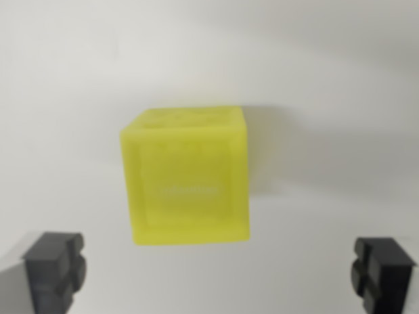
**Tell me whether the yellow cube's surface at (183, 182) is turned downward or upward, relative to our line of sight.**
Down

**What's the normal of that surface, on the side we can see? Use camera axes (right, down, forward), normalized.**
x=-0.03, y=0.27, z=-0.96

